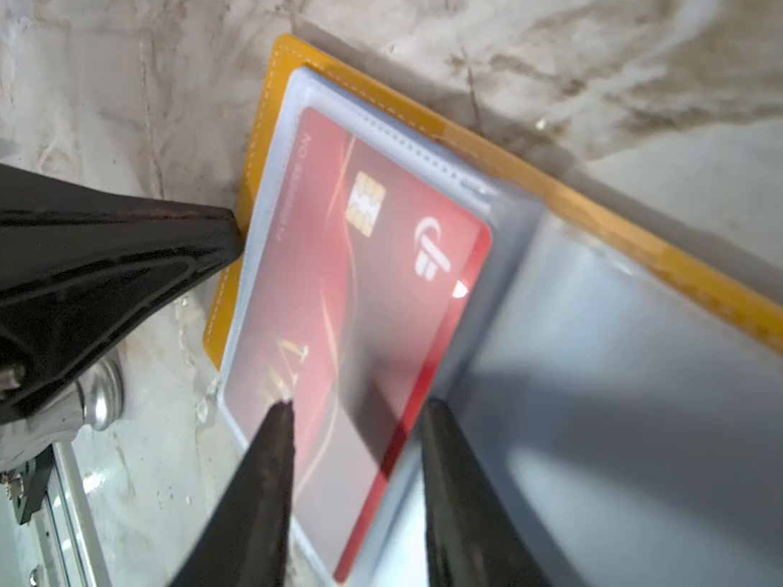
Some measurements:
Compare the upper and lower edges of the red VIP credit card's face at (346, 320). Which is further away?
lower
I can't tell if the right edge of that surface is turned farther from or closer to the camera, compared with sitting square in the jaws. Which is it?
closer
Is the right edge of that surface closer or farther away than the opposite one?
closer
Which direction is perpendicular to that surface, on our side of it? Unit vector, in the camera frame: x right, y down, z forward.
[-0.63, 0.19, -0.75]
